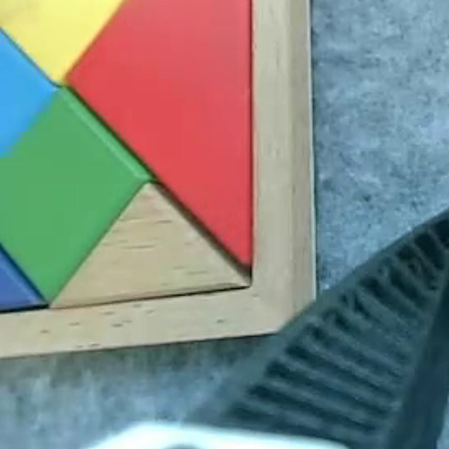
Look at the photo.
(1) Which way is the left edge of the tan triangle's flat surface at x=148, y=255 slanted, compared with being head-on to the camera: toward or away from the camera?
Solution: away
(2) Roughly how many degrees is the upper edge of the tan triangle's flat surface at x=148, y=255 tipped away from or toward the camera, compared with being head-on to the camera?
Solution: 0 degrees
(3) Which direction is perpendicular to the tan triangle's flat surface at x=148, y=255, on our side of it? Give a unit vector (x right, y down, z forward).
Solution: [-0.59, -0.03, -0.81]
